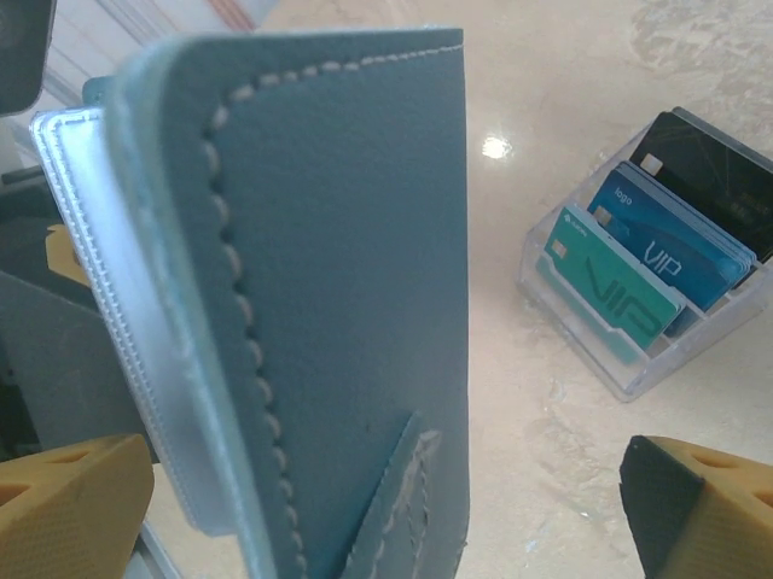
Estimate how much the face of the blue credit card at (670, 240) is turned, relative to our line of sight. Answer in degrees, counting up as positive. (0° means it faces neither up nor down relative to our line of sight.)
-7

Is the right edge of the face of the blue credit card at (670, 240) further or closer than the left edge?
closer

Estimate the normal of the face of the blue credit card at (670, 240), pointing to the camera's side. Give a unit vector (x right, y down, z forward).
x=-0.85, y=0.17, z=-0.49

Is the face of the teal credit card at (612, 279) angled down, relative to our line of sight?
yes

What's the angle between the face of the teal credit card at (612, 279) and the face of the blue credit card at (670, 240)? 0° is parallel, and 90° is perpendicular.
9 degrees

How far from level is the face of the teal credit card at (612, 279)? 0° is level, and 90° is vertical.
56 degrees

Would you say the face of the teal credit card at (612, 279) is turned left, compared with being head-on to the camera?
yes

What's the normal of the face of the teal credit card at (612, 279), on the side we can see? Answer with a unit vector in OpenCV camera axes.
x=-0.88, y=0.28, z=-0.39

